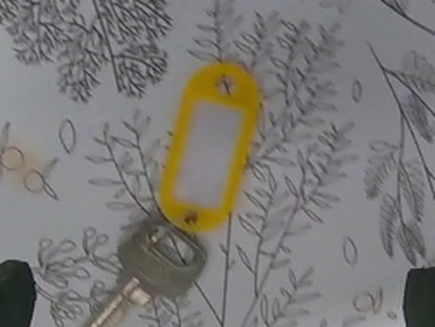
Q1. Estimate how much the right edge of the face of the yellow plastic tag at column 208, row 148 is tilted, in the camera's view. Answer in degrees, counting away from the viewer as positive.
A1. 0

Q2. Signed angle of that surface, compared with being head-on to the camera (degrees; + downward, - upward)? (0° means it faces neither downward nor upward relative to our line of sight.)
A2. 4

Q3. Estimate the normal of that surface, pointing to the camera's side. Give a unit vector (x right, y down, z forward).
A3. [0.01, 0.10, -1.00]

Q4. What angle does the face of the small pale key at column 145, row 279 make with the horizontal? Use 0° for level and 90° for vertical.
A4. 0 degrees

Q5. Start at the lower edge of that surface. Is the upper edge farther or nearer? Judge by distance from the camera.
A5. nearer

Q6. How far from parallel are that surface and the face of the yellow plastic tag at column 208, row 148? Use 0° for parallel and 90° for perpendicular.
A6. 1 degree

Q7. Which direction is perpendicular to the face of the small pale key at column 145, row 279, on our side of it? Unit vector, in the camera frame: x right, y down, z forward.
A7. [0.00, 0.12, -0.99]

